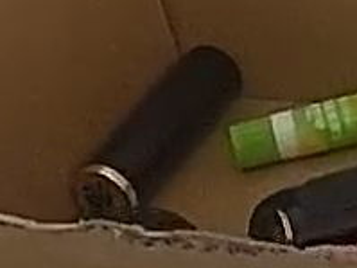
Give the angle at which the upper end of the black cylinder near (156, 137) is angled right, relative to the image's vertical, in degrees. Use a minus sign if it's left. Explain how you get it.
Ends: upper (227, 53); lower (86, 222)
Result: 40
